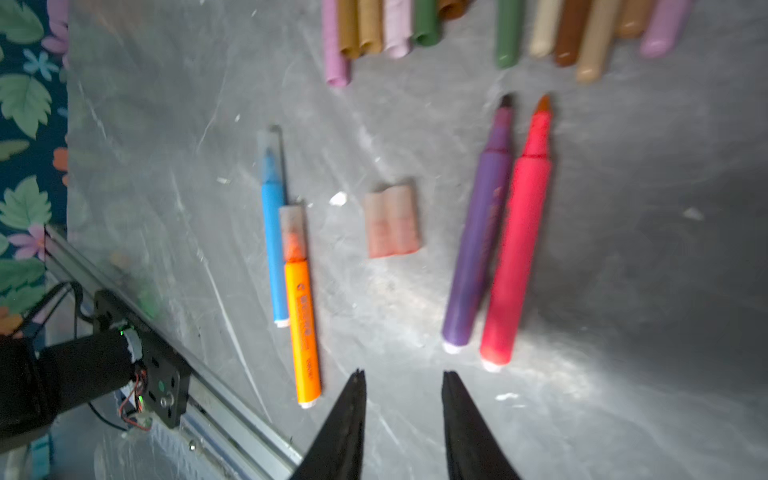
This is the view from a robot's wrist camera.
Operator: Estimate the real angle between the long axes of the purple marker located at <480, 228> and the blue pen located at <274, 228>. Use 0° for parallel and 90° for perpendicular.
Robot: 17 degrees
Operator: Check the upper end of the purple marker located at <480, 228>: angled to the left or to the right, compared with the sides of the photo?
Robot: Right
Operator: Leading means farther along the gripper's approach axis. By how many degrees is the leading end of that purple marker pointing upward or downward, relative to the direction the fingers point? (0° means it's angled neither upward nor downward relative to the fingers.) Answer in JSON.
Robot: {"direction": "up", "degrees": 72}
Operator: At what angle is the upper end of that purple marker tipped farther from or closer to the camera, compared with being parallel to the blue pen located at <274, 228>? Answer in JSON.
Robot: {"direction": "closer", "degrees": 5}
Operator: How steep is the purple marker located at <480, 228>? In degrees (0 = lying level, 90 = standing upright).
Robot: 1 degree
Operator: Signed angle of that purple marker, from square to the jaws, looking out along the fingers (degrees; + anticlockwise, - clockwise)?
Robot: -12
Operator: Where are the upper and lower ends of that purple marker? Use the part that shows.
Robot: <510, 94> and <451, 354>
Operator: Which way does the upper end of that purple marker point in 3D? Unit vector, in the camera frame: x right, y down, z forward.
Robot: [0.18, -0.97, -0.19]
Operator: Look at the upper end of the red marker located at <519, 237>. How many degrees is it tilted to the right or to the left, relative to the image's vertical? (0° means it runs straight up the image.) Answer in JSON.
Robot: {"direction": "right", "degrees": 11}
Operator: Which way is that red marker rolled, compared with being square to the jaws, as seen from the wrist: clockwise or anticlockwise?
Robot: Clockwise
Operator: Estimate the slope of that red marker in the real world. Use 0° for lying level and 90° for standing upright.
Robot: 1 degree
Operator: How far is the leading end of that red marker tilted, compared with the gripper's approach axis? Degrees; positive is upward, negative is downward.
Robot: 71
